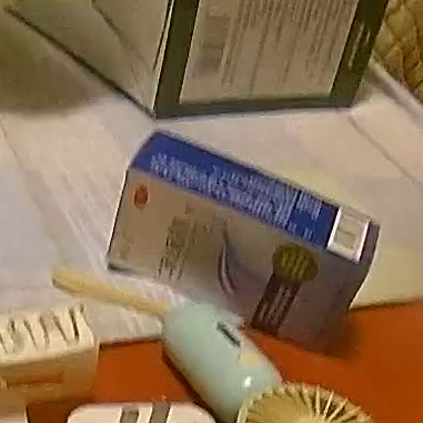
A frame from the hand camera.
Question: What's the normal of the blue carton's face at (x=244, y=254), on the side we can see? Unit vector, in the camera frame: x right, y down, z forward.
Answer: (-0.28, 0.54, -0.79)

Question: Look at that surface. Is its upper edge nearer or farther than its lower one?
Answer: Nearer

